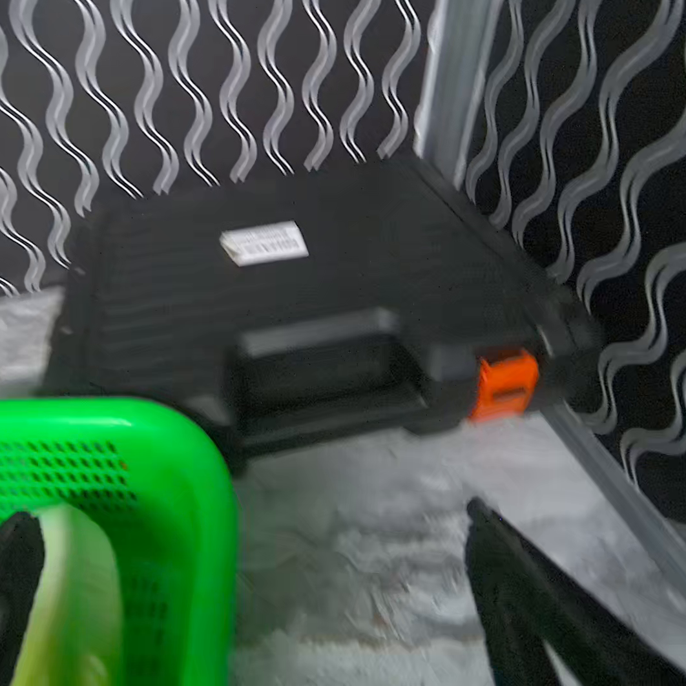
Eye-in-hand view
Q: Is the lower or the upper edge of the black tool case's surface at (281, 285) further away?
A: the upper edge
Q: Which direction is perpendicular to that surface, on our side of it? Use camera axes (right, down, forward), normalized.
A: (0.04, -0.69, -0.72)
